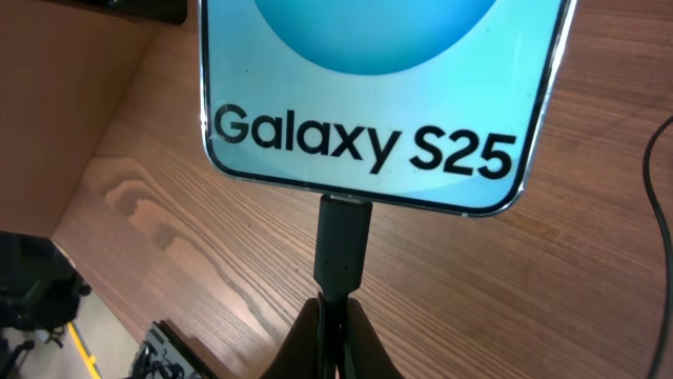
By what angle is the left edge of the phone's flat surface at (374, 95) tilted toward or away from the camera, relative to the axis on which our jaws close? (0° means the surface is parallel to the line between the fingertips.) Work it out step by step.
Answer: Normal (right, down, forward): x=-0.16, y=0.26, z=-0.95
Line between the fingertips: x=1.00, y=0.01, z=0.00
Result: Away from the camera by 9°
